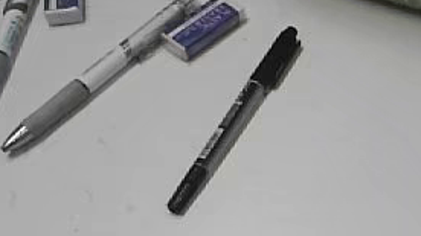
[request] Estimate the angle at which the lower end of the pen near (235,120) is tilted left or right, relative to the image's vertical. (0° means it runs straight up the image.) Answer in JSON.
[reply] {"direction": "left", "degrees": 34}
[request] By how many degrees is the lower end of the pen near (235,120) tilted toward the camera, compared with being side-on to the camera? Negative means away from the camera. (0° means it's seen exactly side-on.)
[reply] 30
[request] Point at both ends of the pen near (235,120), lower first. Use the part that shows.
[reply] (172,212) and (296,30)
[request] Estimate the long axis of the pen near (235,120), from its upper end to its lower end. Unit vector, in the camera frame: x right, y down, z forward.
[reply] (-0.50, 0.73, -0.47)
